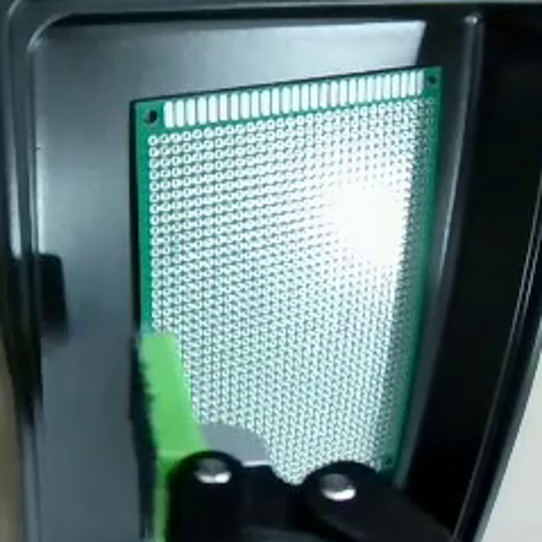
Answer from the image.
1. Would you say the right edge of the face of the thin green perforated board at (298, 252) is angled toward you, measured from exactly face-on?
No
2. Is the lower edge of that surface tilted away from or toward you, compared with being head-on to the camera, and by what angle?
Away by 26°
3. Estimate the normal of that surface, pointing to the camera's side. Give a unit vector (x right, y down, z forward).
(0.49, 0.39, -0.78)
